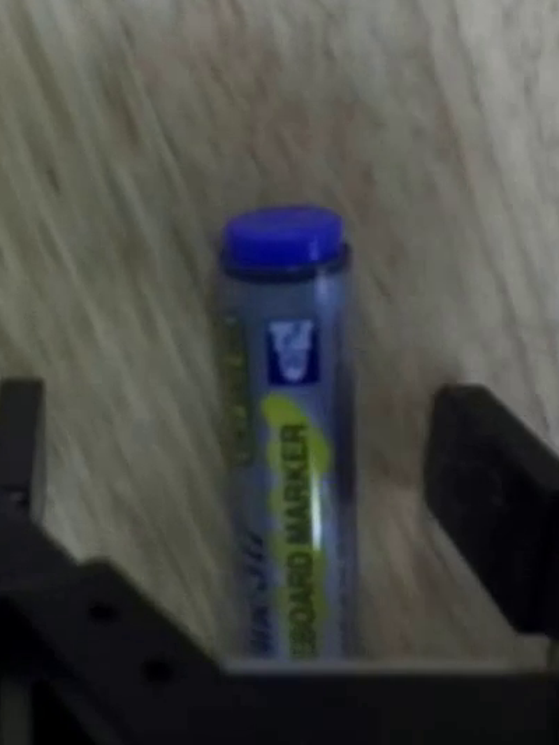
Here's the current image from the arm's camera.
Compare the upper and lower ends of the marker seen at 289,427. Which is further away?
lower

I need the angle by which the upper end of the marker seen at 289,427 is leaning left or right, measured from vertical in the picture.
3° left

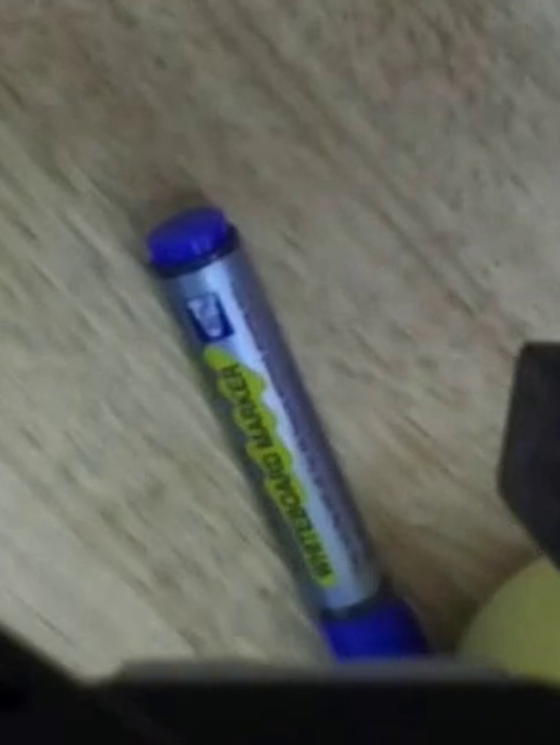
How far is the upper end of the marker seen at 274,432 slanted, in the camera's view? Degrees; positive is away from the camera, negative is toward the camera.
-28

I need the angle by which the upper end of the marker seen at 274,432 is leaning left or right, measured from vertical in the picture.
24° left

